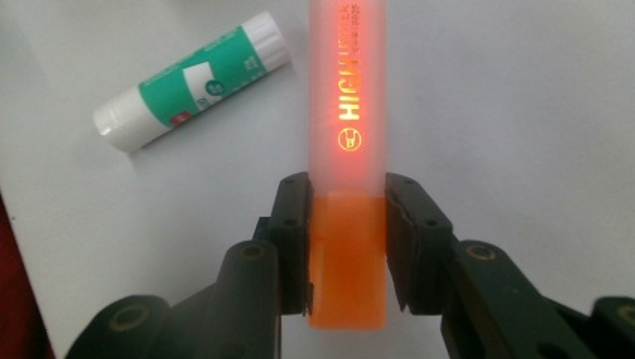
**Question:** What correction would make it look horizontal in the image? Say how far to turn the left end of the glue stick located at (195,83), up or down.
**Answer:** turn it up by 30°

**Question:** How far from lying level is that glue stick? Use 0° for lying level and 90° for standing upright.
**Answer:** 1°

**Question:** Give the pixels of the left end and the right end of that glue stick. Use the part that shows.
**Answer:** (103,137) and (280,34)

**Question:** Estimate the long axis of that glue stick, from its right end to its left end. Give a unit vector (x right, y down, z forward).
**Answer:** (-0.87, 0.49, 0.03)

